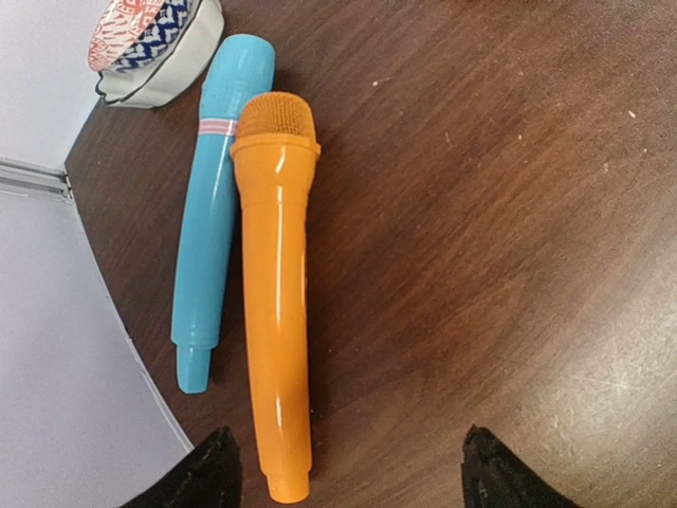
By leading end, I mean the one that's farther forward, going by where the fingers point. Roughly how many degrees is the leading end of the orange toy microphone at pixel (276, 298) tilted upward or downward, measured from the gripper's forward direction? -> 67 degrees upward
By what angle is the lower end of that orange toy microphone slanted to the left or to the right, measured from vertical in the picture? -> 2 degrees to the right
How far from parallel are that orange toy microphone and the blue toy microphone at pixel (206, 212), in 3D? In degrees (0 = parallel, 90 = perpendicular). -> 10 degrees
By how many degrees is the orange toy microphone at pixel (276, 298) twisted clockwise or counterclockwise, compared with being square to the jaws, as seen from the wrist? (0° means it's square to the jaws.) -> 1 degree counterclockwise
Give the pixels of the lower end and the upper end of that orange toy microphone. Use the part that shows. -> (291, 503) and (277, 92)
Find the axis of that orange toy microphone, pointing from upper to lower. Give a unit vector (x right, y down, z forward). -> x=0.02, y=1.00, z=0.00
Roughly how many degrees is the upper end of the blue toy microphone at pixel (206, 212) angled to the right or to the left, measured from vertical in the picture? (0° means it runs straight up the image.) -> 7 degrees to the right
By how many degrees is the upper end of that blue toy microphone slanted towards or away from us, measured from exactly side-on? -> 1 degree towards us
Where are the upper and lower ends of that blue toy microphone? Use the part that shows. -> (240, 33) and (196, 393)
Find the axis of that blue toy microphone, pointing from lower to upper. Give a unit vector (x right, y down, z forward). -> x=0.14, y=-0.99, z=-0.09
